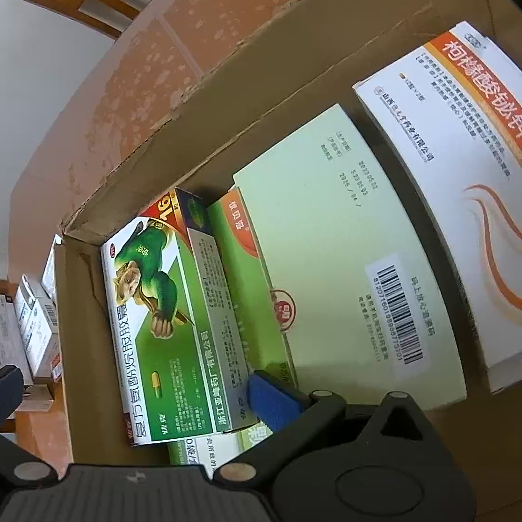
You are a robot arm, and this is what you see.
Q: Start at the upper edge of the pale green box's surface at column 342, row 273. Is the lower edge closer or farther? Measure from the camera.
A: closer
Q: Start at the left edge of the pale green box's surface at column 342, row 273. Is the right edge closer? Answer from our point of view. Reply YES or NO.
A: YES
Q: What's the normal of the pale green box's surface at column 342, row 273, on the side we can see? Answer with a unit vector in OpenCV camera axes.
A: (-0.52, -0.19, -0.83)
